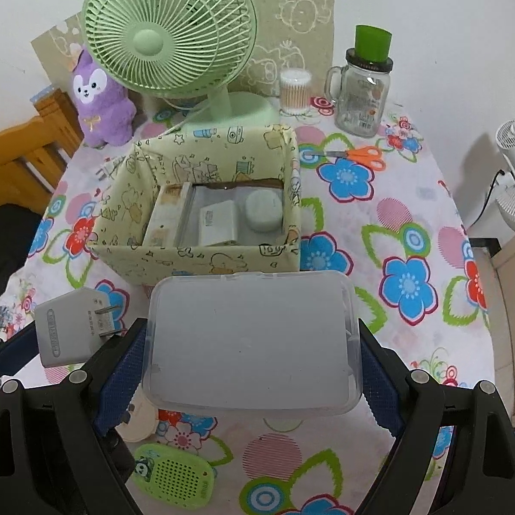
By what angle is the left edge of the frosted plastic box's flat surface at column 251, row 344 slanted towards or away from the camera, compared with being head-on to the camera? 7° away from the camera
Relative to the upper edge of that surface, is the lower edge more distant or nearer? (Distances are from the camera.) nearer
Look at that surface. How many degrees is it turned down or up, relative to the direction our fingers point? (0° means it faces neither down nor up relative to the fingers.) 44° up
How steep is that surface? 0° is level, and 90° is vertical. 1°
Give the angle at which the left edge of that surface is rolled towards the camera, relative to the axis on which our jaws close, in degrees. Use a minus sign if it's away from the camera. -7
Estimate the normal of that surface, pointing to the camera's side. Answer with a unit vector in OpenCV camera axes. (-0.09, -0.46, -0.88)
